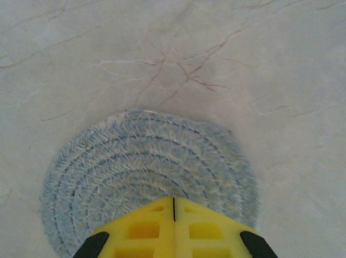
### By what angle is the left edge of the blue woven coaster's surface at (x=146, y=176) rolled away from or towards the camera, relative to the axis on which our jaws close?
2 degrees away

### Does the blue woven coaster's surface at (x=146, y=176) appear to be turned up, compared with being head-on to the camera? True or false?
false

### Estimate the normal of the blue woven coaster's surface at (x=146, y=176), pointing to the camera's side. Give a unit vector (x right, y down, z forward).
x=-0.03, y=0.23, z=-0.97

